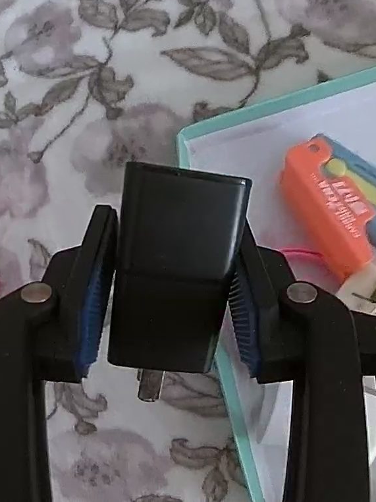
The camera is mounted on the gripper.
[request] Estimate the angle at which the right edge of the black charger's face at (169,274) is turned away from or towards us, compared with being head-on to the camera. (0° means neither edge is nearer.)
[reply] 4 degrees towards
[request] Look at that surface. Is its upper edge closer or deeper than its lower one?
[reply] Closer
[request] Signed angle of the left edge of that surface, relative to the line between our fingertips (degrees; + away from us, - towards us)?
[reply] 5
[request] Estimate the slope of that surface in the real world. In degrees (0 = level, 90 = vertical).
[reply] 23 degrees
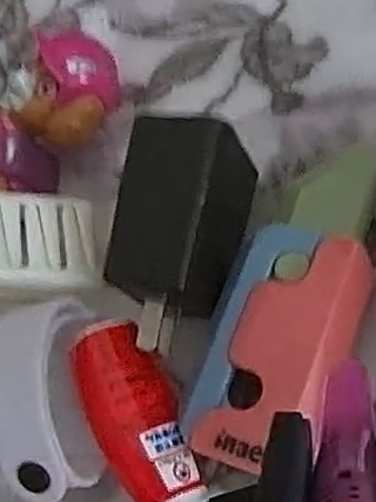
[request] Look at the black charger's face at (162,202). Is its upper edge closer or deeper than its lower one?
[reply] Deeper
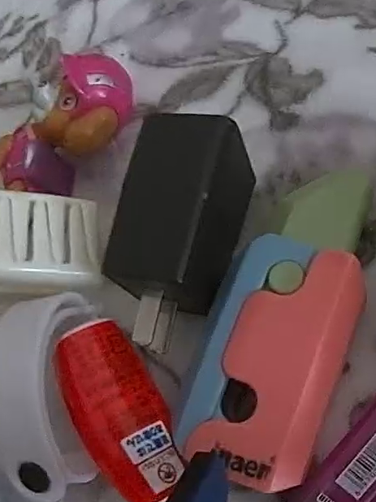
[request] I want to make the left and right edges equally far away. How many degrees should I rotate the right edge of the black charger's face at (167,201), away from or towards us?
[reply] Turn it 22 degrees away from us
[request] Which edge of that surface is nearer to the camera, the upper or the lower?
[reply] Lower
